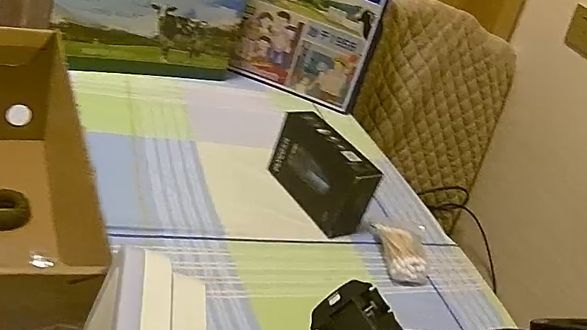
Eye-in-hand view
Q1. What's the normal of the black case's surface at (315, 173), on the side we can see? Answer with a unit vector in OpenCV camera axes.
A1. (-0.76, 0.05, -0.65)

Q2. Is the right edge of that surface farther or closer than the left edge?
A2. closer

